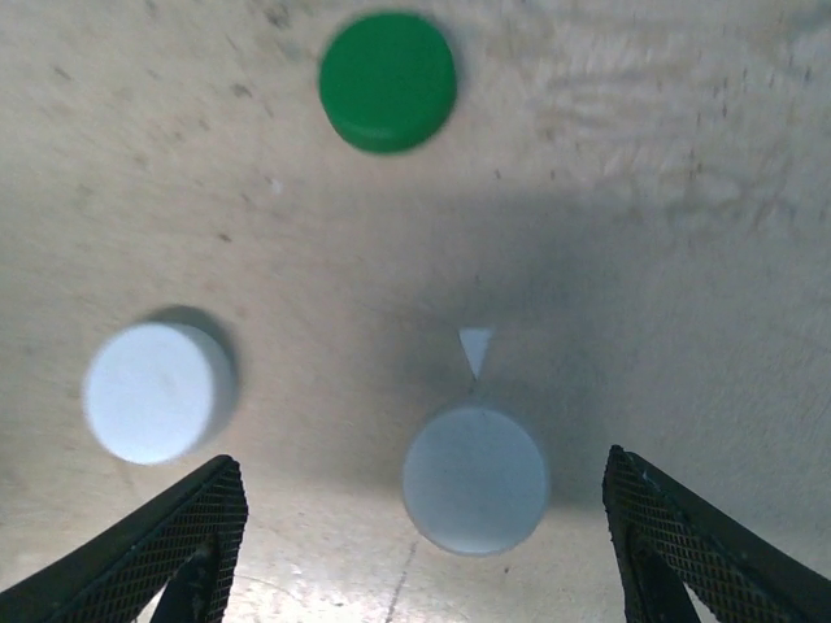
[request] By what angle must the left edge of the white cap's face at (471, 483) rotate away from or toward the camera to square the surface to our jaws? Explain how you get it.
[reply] Normal (right, down, forward): x=-0.12, y=-0.13, z=-0.98
Line between the fingertips: x=1.00, y=-0.01, z=-0.02
Result: Turn it toward the camera by 6°.
